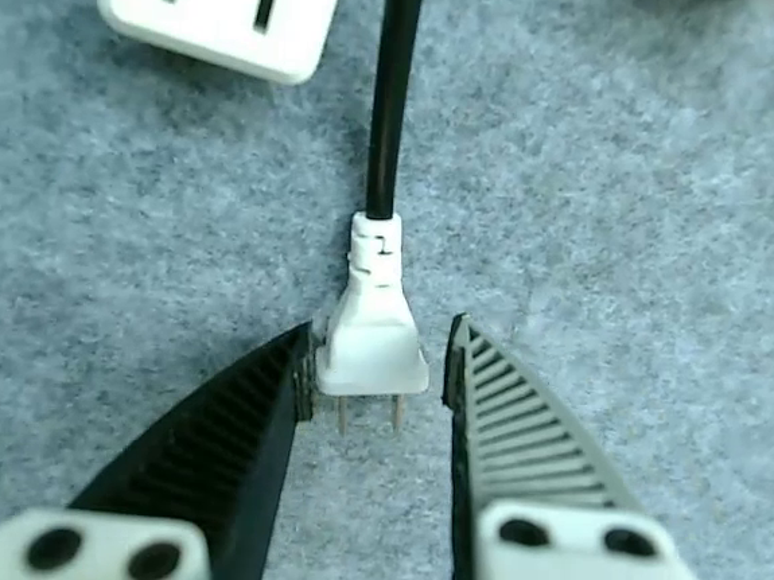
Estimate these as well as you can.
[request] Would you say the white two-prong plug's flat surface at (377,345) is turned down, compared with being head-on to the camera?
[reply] Yes.
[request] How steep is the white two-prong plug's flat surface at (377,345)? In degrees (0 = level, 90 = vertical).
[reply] 18°.
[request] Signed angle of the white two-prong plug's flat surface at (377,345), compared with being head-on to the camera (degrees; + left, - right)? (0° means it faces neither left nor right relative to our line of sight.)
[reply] -3
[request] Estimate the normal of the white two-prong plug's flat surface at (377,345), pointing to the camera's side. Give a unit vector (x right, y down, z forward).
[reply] x=0.06, y=0.32, z=-0.94
